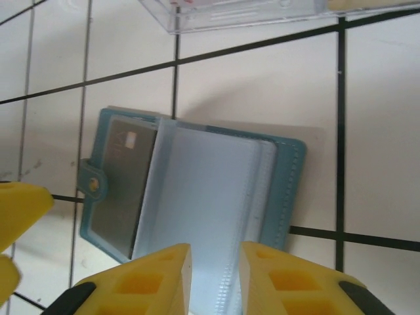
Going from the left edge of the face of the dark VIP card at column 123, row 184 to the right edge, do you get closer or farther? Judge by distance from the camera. closer
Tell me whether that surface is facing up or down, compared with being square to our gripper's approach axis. up
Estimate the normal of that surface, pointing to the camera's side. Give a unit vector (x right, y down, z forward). x=-0.53, y=-0.10, z=-0.84
